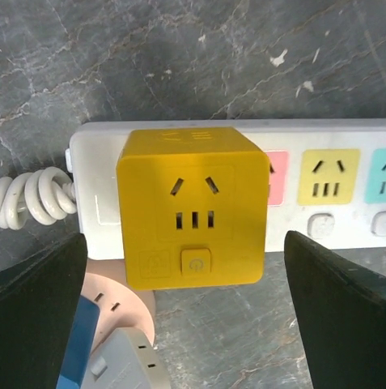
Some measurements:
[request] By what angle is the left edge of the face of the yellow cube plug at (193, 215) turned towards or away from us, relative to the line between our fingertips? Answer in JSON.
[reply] {"direction": "towards", "degrees": 4}
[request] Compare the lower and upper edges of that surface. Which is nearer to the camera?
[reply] The upper edge
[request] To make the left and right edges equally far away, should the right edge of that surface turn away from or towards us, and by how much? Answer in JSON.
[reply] {"turn": "towards", "degrees": 6}
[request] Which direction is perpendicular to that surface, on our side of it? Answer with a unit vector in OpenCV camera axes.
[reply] (0.09, 0.33, -0.94)
